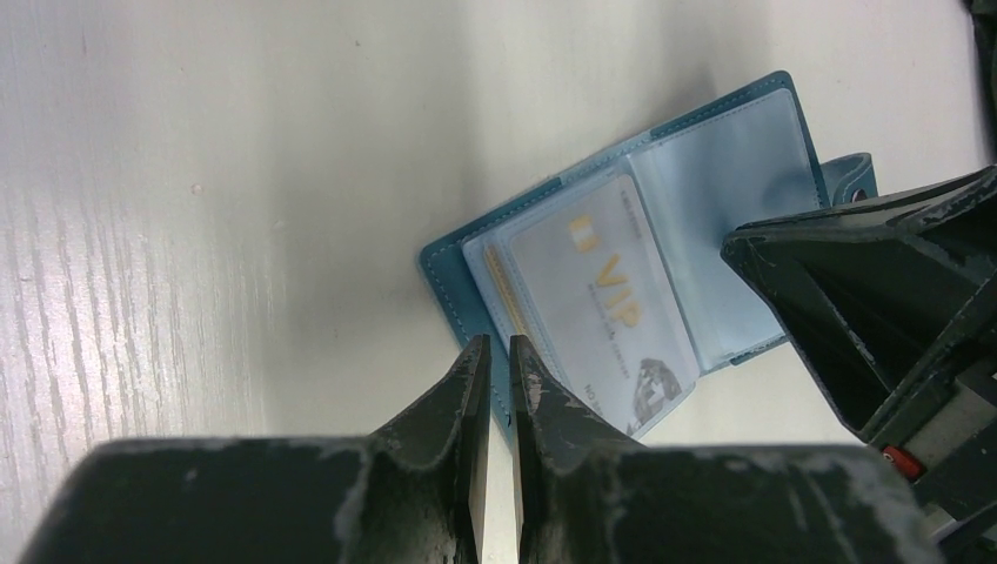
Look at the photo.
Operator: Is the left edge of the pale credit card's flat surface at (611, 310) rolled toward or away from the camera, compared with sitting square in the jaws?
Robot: Toward
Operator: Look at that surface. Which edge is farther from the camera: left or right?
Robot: Right
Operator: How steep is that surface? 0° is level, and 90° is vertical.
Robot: 2°
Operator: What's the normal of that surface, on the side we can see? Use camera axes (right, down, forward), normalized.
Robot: (0.44, 0.02, -0.90)
